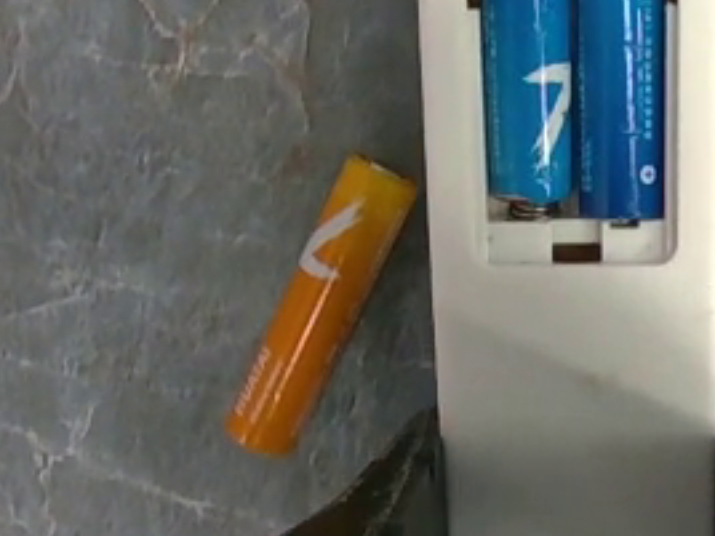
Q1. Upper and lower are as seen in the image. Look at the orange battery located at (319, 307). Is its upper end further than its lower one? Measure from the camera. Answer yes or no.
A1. No.

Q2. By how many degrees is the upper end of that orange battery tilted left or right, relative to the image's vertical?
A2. 25° right.

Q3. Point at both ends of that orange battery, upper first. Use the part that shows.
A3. (384, 167) and (253, 450)

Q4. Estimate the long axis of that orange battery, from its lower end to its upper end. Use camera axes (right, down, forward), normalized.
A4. [0.40, -0.87, -0.30]

